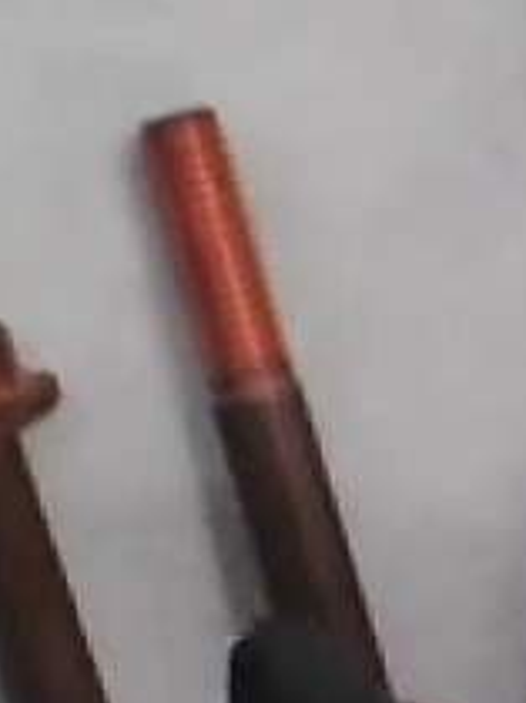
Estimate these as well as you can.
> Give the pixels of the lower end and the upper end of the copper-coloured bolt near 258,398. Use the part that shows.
345,698 and 177,113
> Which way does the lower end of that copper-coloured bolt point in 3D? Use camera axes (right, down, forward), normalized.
(0.27, 0.96, 0.08)
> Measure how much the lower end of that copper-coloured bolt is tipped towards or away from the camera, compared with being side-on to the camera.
Away by 6°.
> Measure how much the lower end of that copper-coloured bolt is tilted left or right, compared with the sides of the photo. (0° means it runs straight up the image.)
Right by 16°.
